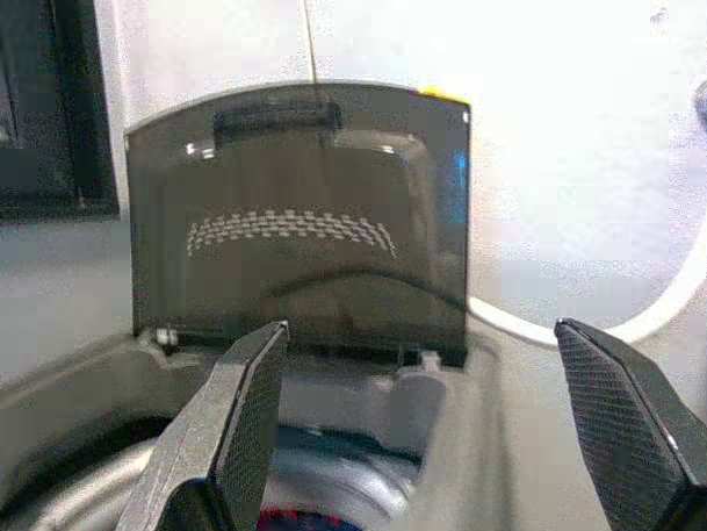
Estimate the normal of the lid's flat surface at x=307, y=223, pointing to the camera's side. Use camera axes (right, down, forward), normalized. x=-0.35, y=0.10, z=-0.93
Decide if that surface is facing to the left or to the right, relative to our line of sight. Left
